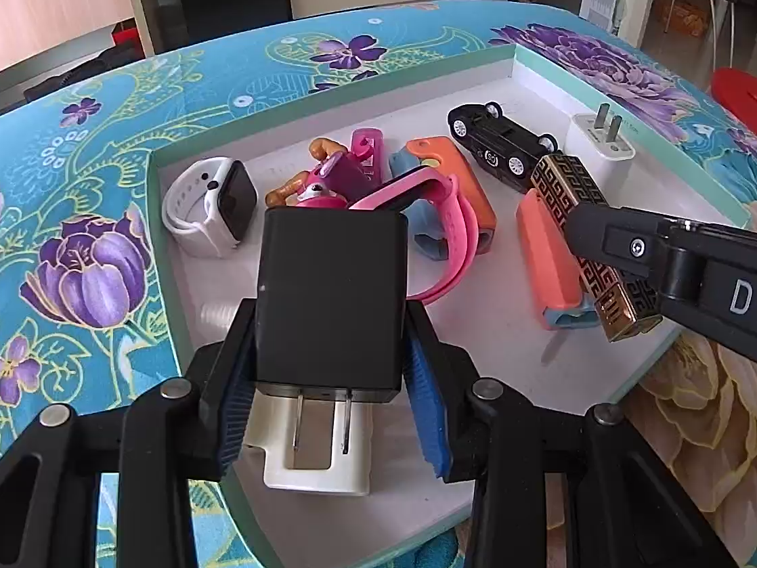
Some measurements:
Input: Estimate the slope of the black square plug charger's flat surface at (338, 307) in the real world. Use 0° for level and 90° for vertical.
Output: 13 degrees.
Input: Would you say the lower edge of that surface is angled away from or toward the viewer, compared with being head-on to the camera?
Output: Toward.
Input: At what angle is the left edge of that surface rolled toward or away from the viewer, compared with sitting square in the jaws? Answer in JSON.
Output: {"direction": "away", "degrees": 1}
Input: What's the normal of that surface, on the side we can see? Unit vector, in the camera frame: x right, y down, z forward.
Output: x=0.11, y=-0.34, z=-0.93
